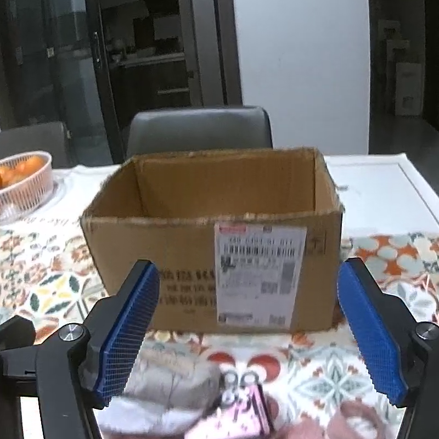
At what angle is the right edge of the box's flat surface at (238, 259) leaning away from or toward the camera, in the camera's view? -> Toward by 6 degrees
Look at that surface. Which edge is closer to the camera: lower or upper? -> Upper
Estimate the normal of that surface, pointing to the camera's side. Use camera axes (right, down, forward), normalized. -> [-0.12, 0.55, -0.82]
